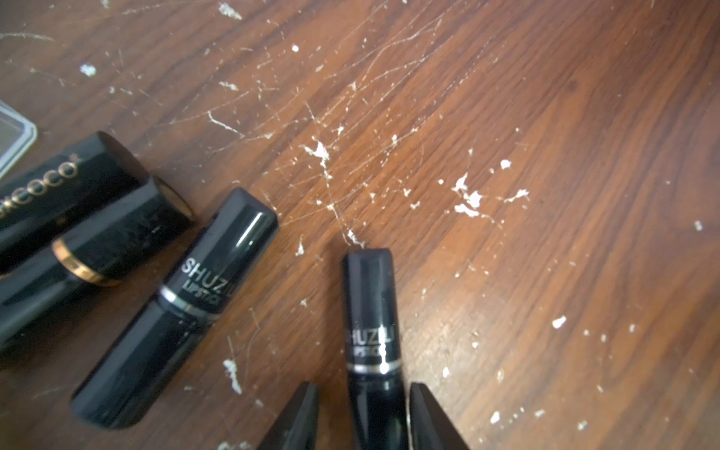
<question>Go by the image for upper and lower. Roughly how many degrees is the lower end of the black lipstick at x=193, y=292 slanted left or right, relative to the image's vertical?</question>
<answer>38 deg left</answer>
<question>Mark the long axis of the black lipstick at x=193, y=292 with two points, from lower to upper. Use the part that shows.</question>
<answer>x=92, y=423 and x=263, y=204</answer>
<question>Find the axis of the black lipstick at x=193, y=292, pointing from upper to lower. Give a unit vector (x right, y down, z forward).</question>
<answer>x=-0.59, y=0.78, z=-0.21</answer>
